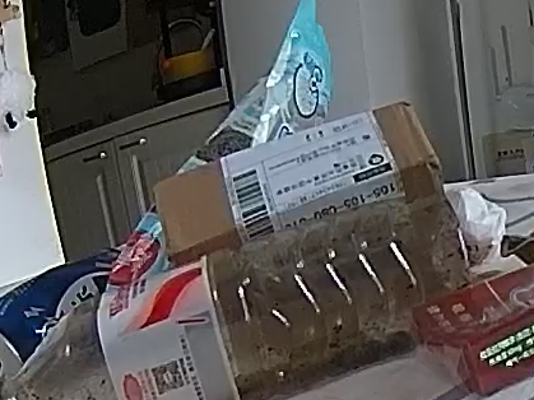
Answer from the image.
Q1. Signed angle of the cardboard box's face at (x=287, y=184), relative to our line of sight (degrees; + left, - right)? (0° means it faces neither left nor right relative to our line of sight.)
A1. 13

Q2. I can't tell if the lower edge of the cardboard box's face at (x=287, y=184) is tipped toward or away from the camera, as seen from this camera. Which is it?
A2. toward

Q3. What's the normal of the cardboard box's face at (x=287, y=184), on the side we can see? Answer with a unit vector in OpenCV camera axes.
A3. (-0.19, -0.65, -0.74)

